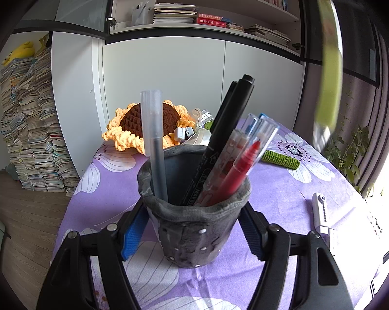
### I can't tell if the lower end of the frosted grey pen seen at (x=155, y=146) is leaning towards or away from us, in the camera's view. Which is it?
Away from us.

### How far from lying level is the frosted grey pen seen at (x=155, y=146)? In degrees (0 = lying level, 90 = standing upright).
77°.

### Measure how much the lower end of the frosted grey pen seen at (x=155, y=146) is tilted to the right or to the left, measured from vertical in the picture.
7° to the right.

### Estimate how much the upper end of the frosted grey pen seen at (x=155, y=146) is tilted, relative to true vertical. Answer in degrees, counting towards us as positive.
-13

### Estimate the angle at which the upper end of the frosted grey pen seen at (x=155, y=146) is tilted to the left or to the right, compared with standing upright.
1° to the left.

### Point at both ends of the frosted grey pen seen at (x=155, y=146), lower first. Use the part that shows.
(x=163, y=202) and (x=150, y=90)

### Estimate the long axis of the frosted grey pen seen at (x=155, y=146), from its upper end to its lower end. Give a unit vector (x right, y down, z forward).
[0.03, 0.94, 0.35]

